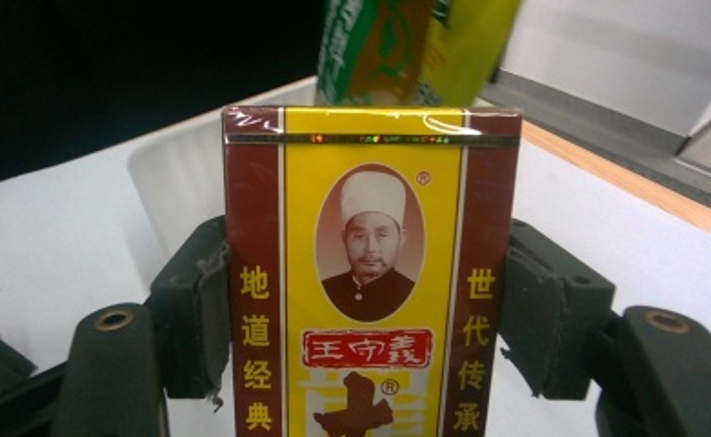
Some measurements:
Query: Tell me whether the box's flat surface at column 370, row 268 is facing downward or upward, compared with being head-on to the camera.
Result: down
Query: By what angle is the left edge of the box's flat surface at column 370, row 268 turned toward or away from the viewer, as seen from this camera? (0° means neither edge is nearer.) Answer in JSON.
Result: {"direction": "toward", "degrees": 6}
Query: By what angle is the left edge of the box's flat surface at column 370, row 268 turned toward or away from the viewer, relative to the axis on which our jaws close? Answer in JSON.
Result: {"direction": "none", "degrees": 0}
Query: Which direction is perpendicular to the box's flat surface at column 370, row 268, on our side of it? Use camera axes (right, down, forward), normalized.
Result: [0.07, 0.19, -0.98]
